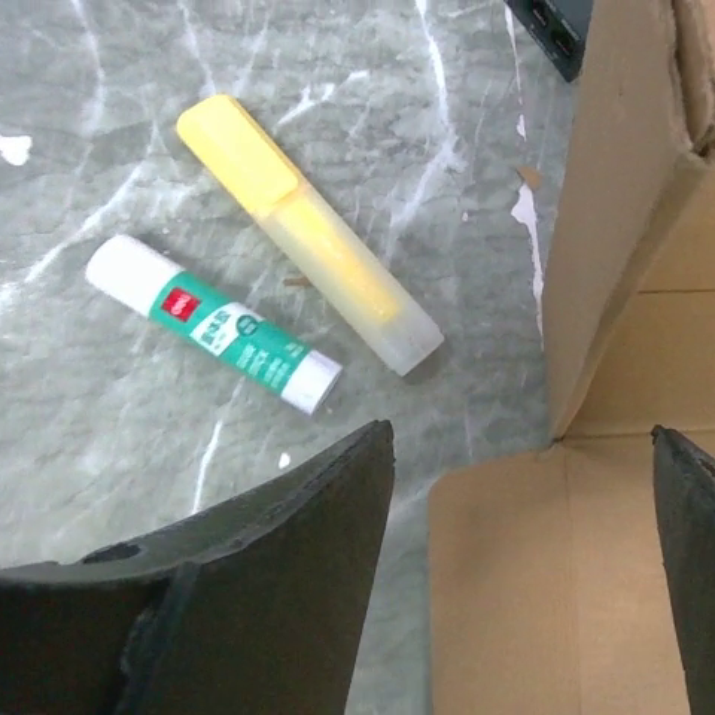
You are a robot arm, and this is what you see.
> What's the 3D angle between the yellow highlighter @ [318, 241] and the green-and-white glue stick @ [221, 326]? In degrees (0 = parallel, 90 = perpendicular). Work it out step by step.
Ends: upper [197, 102]; lower [422, 360]
Axis, lower to upper (right, down, forward): (-0.65, -0.76, 0.05)
Other ends: right [329, 391]; left [95, 252]
Other axis, left to right: (0.84, 0.53, -0.07)
Result: 17°
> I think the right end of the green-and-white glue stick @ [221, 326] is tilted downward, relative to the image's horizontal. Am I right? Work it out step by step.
Ends: right [329, 391]; left [95, 252]
Result: yep
